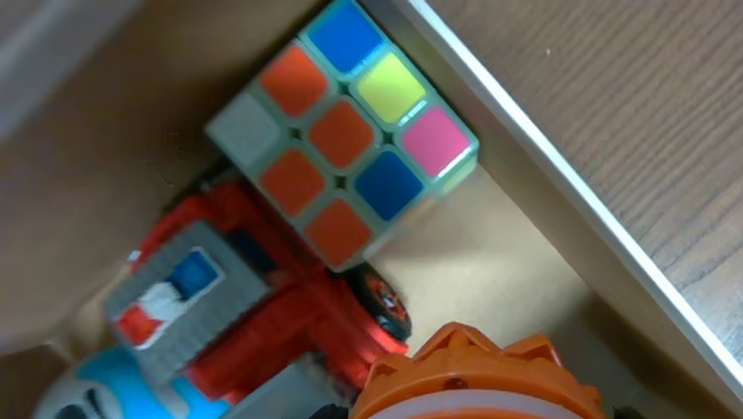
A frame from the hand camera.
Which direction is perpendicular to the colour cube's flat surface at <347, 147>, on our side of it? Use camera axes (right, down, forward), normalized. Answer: [-0.19, -0.02, -0.98]
